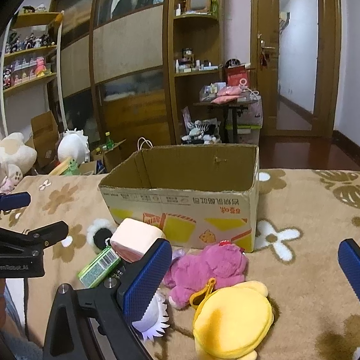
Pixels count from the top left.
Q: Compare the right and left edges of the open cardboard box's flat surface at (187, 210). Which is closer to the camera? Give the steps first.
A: Normal (right, down, forward): [-0.37, 0.54, -0.76]
Result: right
